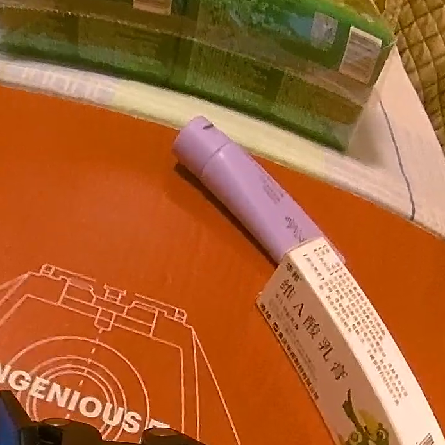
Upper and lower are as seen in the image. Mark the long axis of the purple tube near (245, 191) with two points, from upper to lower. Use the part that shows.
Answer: (181, 128) and (304, 257)
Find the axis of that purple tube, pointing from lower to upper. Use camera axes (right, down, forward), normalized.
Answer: [-0.69, -0.71, 0.11]
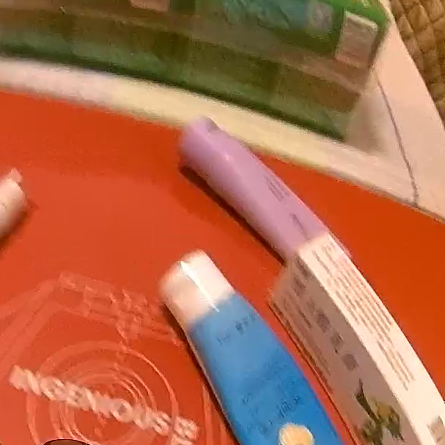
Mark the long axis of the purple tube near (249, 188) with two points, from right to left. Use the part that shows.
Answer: (313, 251) and (182, 130)
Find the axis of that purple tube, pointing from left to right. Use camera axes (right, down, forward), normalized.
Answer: [0.75, 0.65, -0.10]
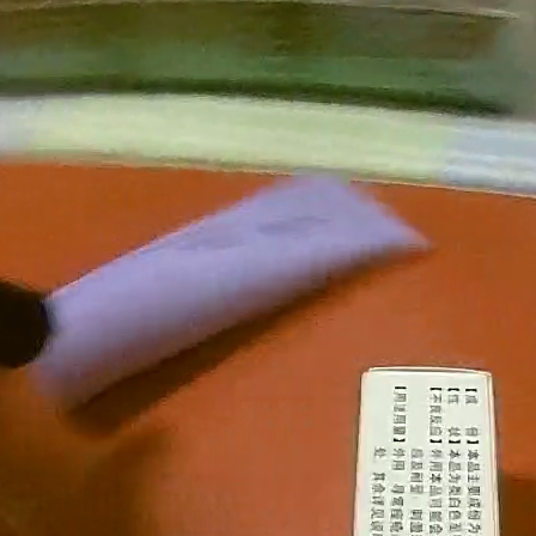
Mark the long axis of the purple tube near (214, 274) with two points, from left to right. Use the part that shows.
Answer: (30, 367) and (402, 188)
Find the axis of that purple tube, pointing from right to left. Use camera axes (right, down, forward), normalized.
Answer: [-0.81, 0.39, -0.43]
